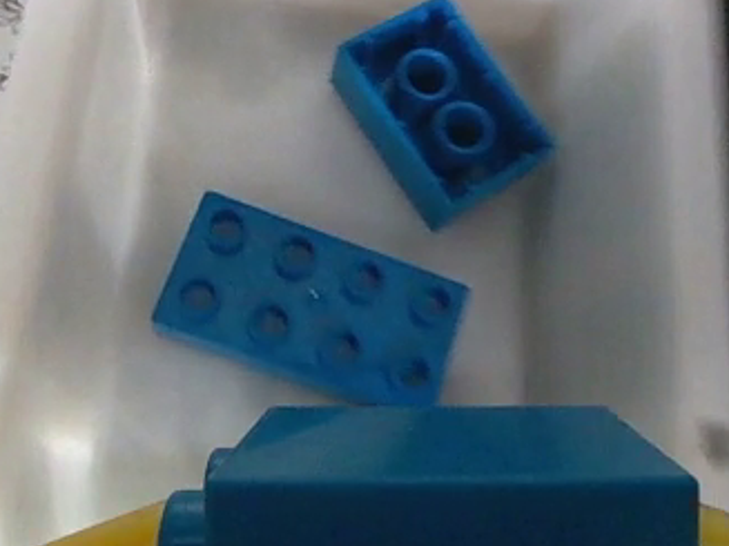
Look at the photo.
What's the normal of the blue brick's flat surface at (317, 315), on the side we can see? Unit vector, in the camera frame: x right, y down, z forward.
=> [0.15, -0.23, -0.96]
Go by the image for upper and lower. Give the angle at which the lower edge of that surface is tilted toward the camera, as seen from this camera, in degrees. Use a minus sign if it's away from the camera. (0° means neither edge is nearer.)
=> 11
